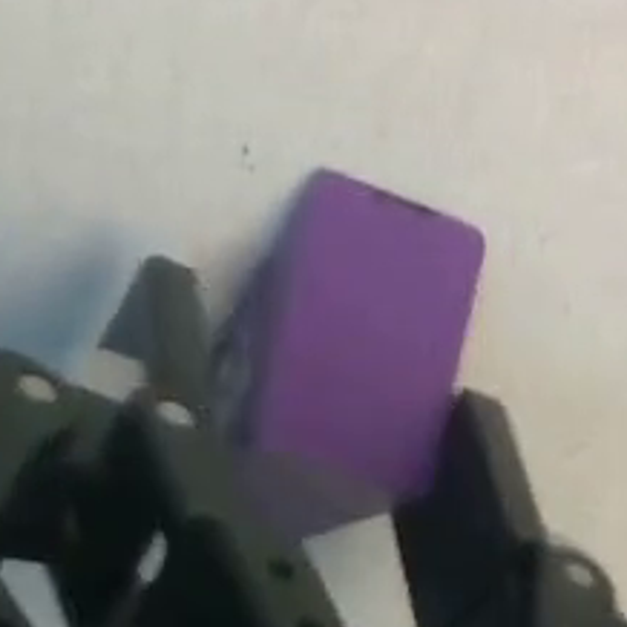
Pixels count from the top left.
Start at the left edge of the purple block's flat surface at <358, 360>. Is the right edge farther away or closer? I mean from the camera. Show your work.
Normal (right, down, forward): (0.34, -0.43, -0.84)
Result: farther away
